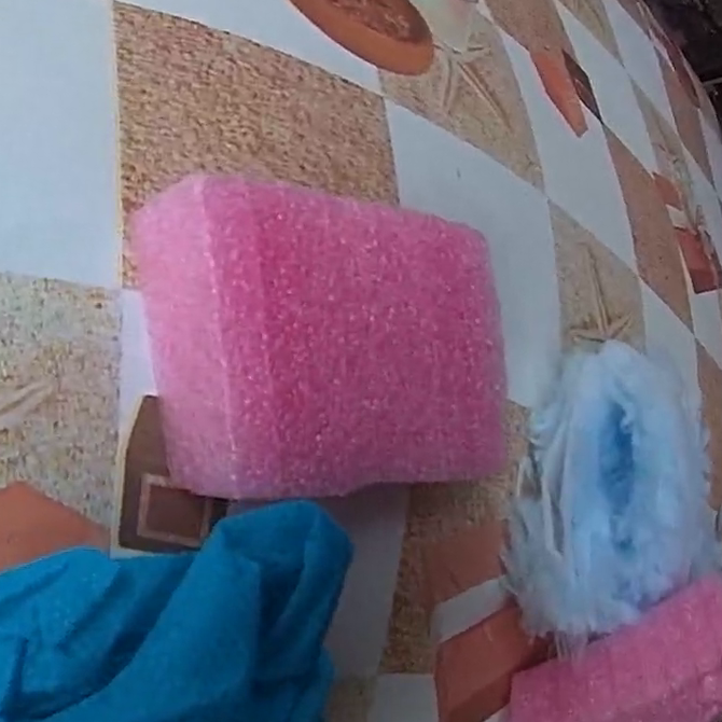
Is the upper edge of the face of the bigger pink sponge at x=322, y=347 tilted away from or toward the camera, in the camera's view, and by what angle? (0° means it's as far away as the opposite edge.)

5° away

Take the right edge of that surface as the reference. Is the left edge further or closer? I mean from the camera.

closer

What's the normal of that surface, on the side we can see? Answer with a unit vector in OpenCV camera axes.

x=0.67, y=-0.04, z=-0.74

